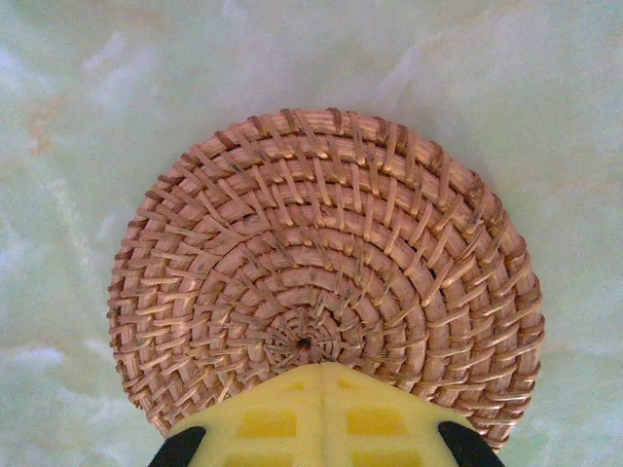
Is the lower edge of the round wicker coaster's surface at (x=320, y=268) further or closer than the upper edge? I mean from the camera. Further.
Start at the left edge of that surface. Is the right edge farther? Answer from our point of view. Nope.
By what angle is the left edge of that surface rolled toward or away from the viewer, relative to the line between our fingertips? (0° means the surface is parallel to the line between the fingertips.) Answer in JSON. {"direction": "away", "degrees": 9}
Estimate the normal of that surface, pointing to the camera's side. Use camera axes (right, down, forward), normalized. (-0.16, 0.20, -0.97)
